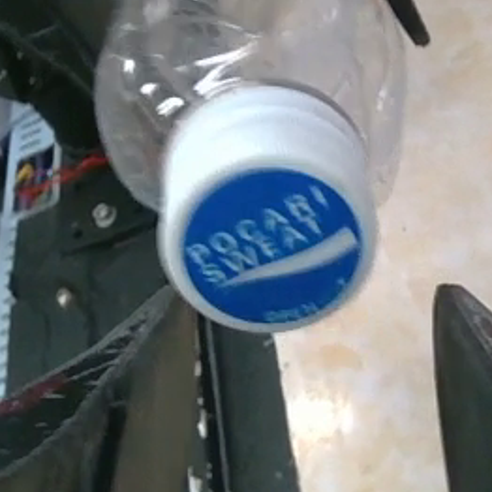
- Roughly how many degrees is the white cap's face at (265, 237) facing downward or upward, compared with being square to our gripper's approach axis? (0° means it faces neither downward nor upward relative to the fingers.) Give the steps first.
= Normal (right, down, forward): x=-0.02, y=0.51, z=-0.86
Fingers: x=0.07, y=-0.80, z=0.59
Result: 22 degrees up
